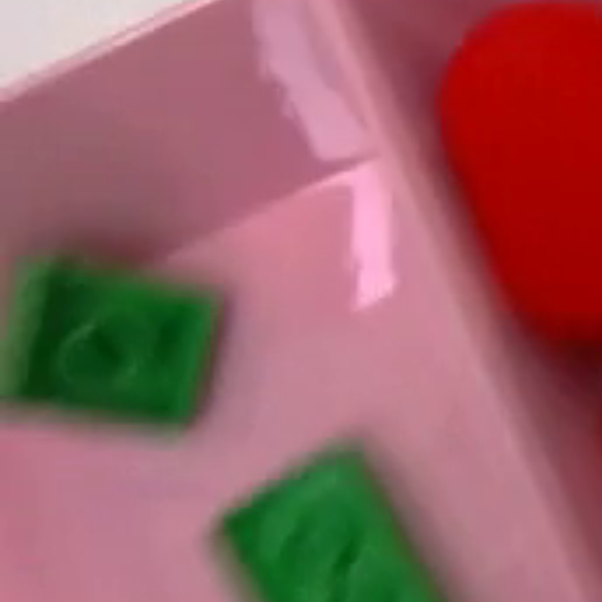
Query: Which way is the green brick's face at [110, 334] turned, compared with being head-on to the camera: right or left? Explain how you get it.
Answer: Normal (right, down, forward): (0.32, -0.06, -0.95)
Result: right
